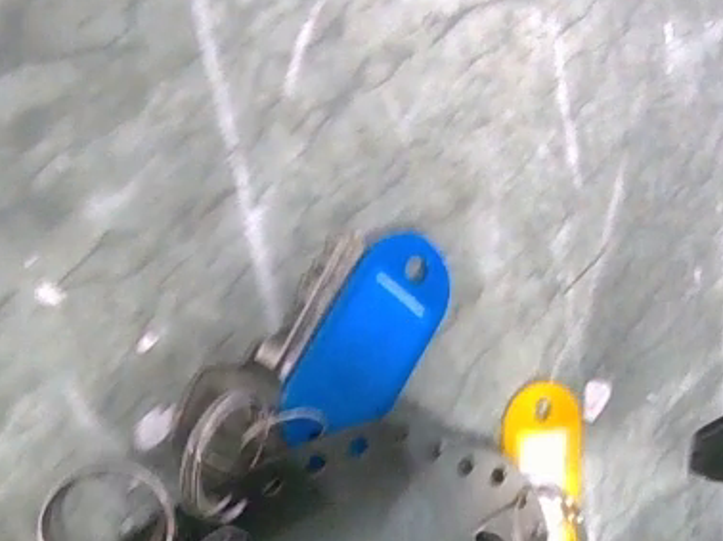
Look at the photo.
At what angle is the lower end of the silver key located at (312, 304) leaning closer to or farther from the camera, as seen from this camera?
Closer by 9°.
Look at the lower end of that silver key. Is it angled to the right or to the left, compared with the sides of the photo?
Left.
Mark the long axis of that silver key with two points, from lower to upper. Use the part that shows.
(271, 376) and (354, 230)
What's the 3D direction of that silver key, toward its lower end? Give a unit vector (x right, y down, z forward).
[-0.49, 0.84, -0.22]
